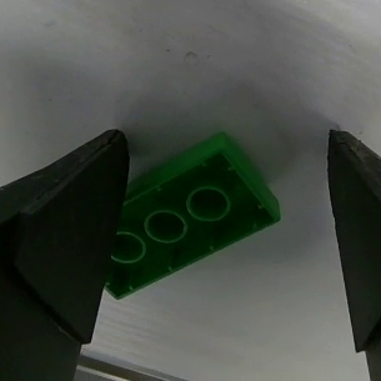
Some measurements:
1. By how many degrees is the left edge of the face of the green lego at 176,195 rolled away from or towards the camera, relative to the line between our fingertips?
1° towards
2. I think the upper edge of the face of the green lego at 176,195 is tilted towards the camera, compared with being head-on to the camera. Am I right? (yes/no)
Yes
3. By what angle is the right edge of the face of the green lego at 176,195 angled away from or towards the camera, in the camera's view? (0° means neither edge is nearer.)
7° towards
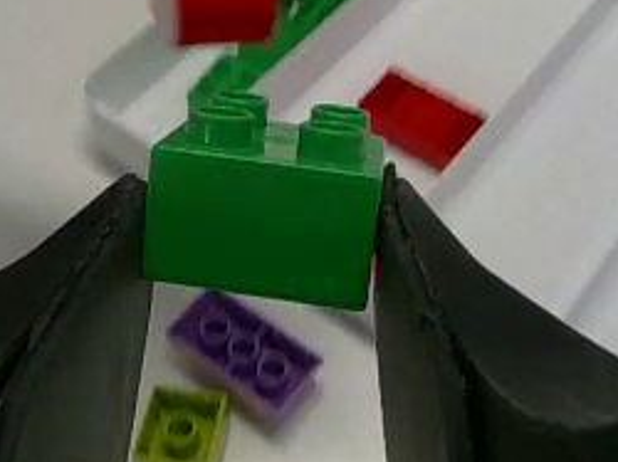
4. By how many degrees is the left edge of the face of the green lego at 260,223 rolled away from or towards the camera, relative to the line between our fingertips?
2° away
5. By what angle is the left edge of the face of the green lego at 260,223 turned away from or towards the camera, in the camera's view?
5° away
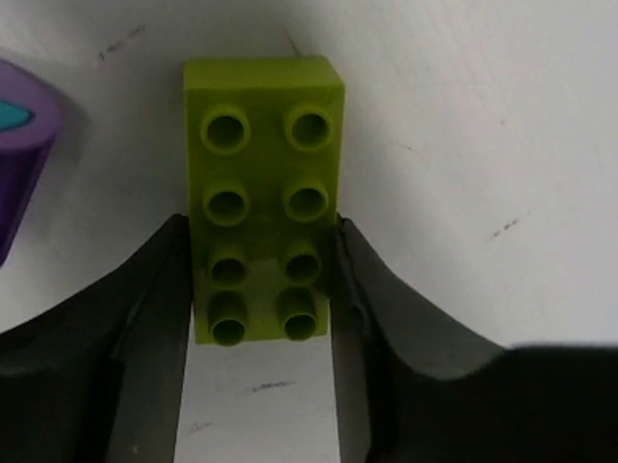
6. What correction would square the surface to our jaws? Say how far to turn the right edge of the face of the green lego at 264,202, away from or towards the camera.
Turn it 8° towards the camera
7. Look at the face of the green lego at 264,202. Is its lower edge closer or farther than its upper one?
Farther
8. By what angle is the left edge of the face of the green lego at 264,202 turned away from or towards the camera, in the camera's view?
7° towards
